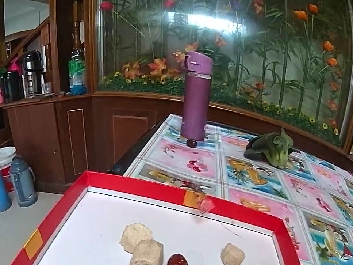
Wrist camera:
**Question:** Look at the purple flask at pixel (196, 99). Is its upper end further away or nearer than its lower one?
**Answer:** Nearer

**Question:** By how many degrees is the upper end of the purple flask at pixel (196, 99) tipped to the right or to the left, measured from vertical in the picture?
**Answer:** To the right by 5 degrees

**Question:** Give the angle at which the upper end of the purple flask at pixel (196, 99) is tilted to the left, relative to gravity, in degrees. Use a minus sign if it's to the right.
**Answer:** 4

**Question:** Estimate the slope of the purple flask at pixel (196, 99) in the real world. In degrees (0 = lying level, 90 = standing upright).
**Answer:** 86 degrees

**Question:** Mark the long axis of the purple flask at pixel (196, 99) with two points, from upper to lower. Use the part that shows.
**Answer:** (199, 52) and (191, 147)

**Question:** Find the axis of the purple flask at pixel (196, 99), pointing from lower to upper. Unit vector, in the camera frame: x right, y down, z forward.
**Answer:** (0.10, -0.95, -0.30)

